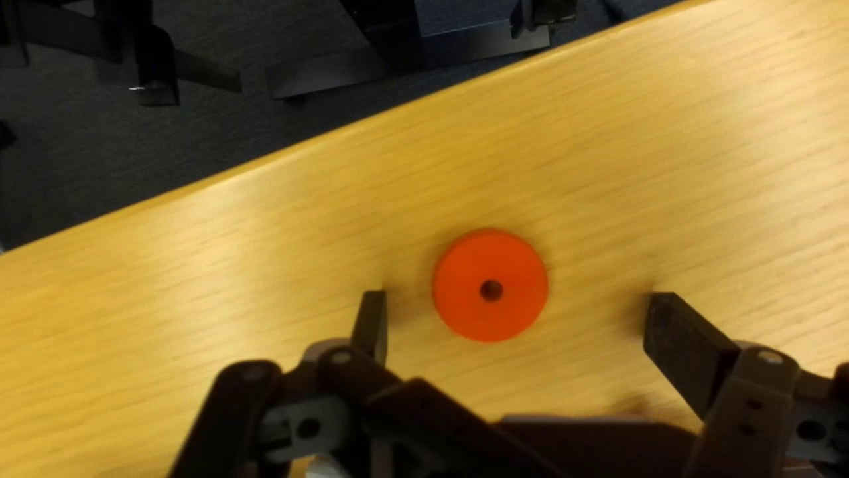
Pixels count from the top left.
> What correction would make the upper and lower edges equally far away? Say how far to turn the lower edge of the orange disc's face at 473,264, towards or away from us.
turn it towards us by 15°
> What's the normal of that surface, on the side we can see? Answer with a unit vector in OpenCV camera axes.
(-0.06, 0.21, -0.98)
